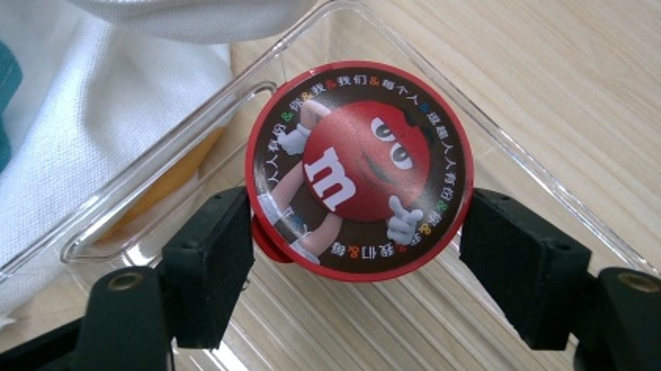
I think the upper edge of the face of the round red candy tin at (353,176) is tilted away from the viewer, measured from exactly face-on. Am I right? Yes
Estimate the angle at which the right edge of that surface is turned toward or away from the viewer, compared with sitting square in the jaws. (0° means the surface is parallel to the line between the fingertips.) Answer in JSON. {"direction": "toward", "degrees": 1}
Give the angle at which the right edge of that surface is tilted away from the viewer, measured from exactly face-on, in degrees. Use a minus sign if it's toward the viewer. 4
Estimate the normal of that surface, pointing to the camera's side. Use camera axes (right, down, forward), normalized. x=0.00, y=-0.14, z=-0.99
